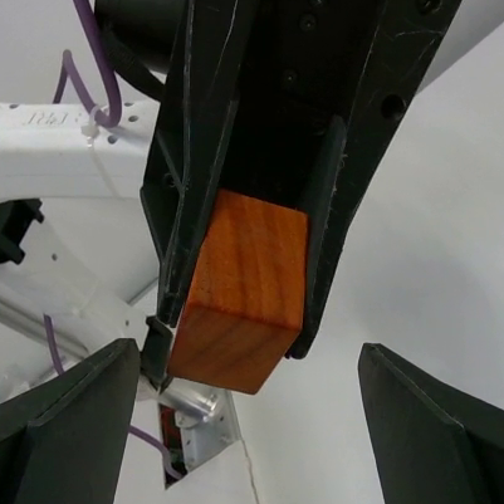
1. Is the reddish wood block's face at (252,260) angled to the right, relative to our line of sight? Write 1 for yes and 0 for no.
1
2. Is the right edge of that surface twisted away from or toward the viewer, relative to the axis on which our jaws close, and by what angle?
Away by 14°
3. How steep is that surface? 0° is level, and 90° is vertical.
53°
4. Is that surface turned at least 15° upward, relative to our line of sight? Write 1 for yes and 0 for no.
1
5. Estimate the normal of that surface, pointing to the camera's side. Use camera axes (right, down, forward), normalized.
(0.24, -0.58, -0.78)
